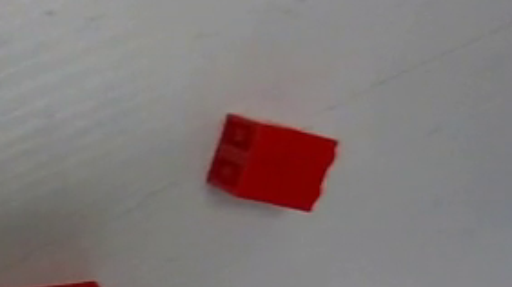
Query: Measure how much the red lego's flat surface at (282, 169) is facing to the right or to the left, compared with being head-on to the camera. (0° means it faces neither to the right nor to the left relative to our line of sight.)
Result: to the right by 28°
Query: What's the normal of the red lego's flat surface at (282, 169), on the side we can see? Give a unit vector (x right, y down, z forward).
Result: x=0.43, y=0.15, z=-0.89
